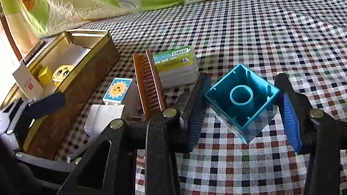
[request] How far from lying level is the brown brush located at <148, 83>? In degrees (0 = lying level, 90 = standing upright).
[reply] 21°
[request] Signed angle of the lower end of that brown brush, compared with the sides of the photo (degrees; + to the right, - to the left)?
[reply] 13
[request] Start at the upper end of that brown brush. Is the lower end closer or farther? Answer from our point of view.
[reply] closer
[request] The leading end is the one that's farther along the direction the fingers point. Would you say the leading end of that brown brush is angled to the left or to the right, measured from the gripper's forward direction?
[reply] left
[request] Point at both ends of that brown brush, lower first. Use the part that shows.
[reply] <157, 116> and <142, 50>
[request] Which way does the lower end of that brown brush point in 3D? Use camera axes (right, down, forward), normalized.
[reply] x=0.27, y=0.88, z=-0.39
